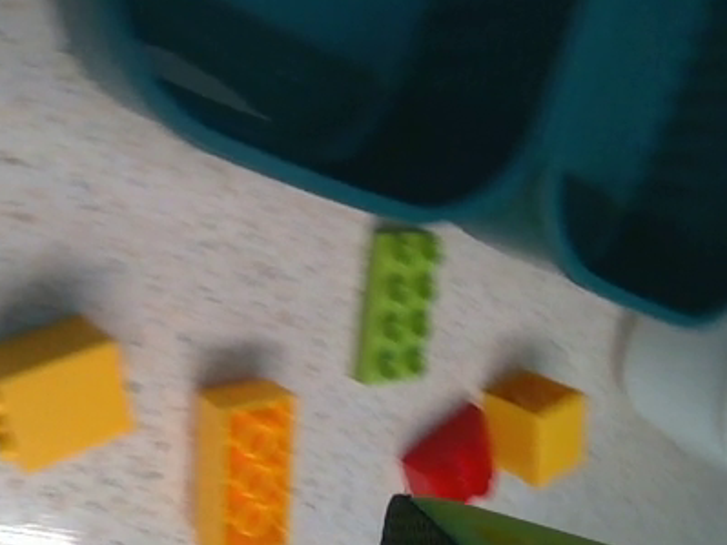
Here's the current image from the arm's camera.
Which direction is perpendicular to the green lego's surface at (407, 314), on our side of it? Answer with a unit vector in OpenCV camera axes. x=0.61, y=0.20, z=-0.77
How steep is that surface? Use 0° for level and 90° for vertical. 4 degrees
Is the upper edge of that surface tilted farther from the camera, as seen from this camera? No
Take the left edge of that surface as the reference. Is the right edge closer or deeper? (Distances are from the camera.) Deeper
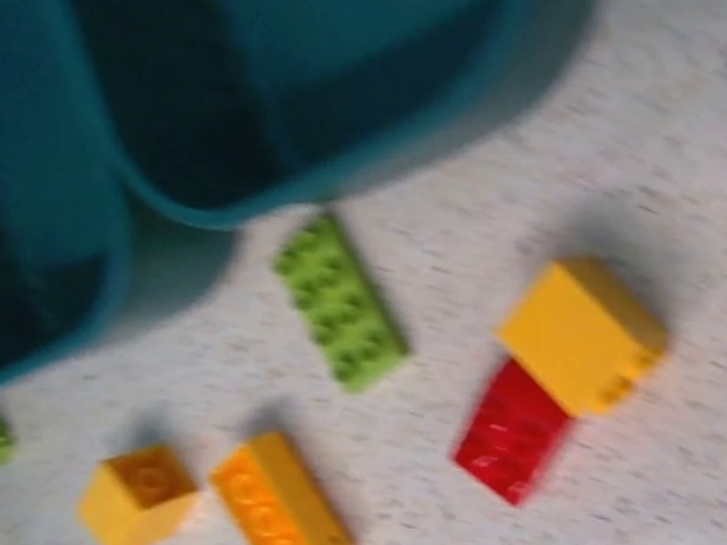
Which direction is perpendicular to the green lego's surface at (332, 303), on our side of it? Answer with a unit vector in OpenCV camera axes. x=-0.63, y=0.06, z=-0.78
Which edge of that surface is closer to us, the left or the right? Right
